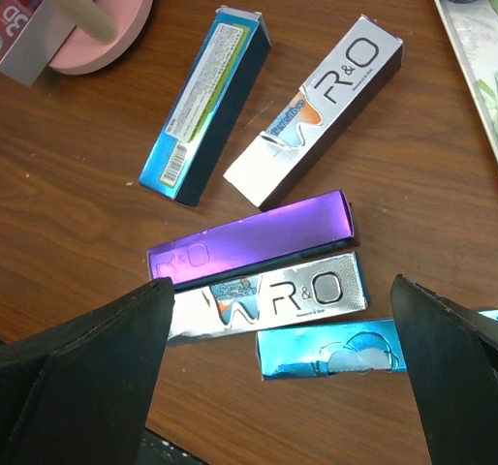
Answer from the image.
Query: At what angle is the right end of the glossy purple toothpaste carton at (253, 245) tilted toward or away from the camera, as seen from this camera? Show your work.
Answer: Ends: right (351, 215); left (150, 276)
Axis, left to right (right, down, forward): x=0.90, y=-0.28, z=-0.33
Result: 21° toward the camera
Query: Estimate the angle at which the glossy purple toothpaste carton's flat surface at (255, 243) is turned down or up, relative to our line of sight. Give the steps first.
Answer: Normal (right, down, forward): x=-0.37, y=-0.10, z=-0.92
Result: 4° up
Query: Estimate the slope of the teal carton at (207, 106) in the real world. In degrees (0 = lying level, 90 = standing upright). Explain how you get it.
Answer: Ends: lower (163, 194); upper (255, 10)
Axis, upper to lower (right, down, forward): x=-0.45, y=0.89, z=0.06
Up: x=-0.36, y=-0.12, z=-0.92
Result: 0°
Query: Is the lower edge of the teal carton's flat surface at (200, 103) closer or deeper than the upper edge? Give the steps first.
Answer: Normal (right, down, forward): x=-0.37, y=-0.13, z=-0.92
Result: Closer
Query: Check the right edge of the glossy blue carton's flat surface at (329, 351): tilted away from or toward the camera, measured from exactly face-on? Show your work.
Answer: Normal (right, down, forward): x=-0.34, y=-0.12, z=-0.93
Result: Toward the camera
